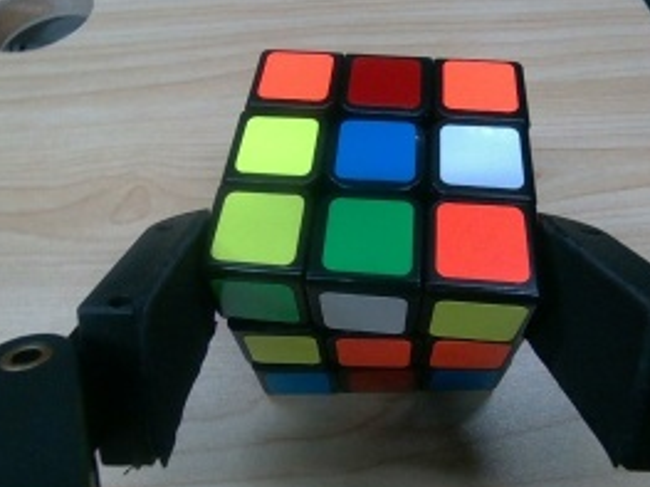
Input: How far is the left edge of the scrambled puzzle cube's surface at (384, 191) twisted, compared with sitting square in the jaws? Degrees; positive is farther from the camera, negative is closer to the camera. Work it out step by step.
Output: Normal (right, down, forward): (-0.02, -0.48, -0.88)
Line between the fingertips: (1.00, 0.00, 0.02)
Result: 3
